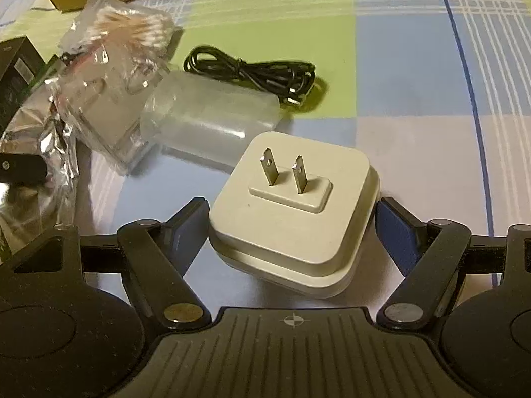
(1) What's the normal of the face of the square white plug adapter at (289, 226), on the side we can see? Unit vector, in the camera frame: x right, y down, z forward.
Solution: (-0.21, -0.47, -0.86)
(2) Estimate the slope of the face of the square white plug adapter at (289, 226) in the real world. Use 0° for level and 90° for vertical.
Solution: 6°
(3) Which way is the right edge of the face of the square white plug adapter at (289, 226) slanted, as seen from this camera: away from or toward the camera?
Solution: toward
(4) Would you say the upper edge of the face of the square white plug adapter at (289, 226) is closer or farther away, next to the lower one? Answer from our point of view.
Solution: farther away
